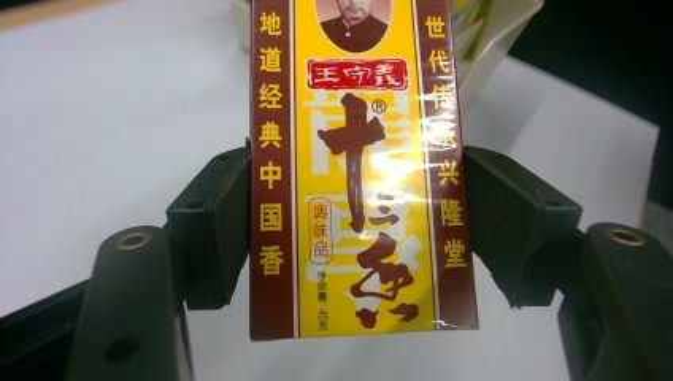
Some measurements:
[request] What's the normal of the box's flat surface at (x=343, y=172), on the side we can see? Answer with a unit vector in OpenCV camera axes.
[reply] x=0.09, y=-0.16, z=-0.98
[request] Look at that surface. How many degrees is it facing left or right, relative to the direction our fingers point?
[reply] 5° right.
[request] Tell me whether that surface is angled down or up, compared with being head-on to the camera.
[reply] Up.
